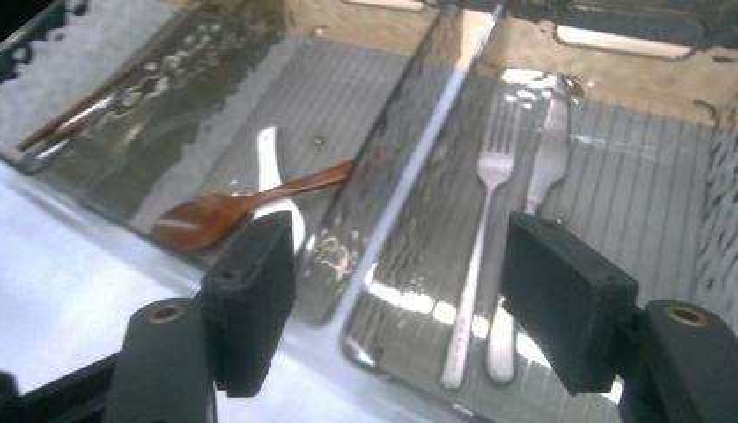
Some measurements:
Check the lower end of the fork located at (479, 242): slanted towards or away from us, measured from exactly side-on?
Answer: Towards.
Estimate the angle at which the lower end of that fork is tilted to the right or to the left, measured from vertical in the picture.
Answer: Left by 11 degrees.
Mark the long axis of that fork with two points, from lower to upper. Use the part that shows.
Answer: (450, 389) and (507, 96)
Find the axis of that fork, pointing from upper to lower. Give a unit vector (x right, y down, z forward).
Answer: (-0.29, 0.87, -0.40)
